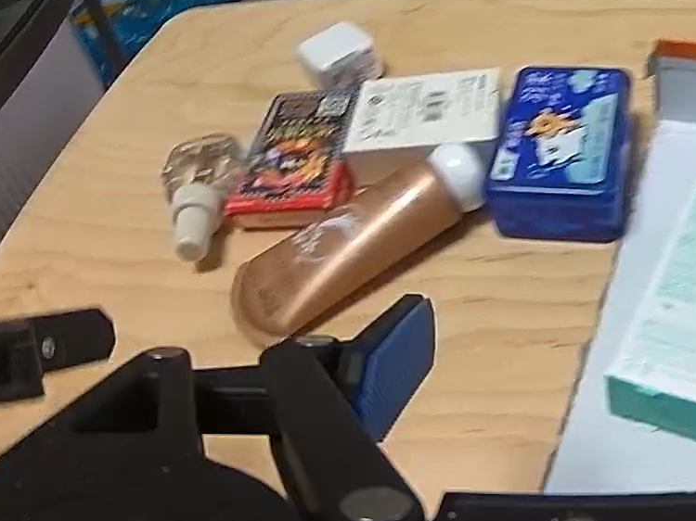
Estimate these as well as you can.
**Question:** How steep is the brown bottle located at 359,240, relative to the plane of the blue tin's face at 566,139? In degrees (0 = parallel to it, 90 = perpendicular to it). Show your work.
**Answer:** Ends: right 481,161; left 239,320
Axis, left to right (right, down, forward): x=0.83, y=-0.55, z=-0.09
Other normal: x=-0.31, y=-0.61, z=-0.73
Result: 8°

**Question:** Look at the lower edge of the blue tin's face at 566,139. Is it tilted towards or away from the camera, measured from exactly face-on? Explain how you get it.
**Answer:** Normal (right, down, forward): x=-0.31, y=-0.61, z=-0.73
Result: Towards

